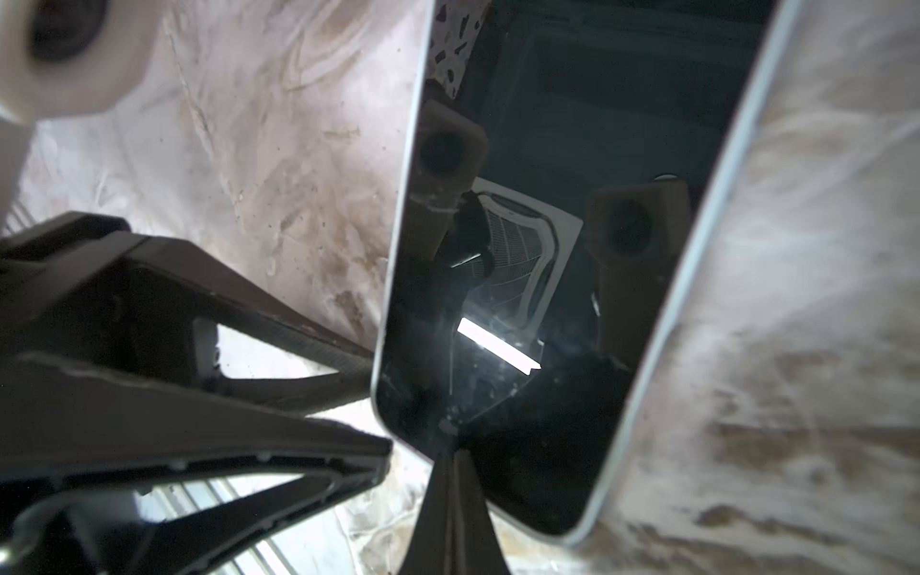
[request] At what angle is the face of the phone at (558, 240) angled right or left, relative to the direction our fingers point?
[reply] 28 degrees left
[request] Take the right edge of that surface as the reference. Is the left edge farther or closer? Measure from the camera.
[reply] farther
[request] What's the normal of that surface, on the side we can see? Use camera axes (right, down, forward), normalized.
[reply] [-0.43, 0.11, -0.90]
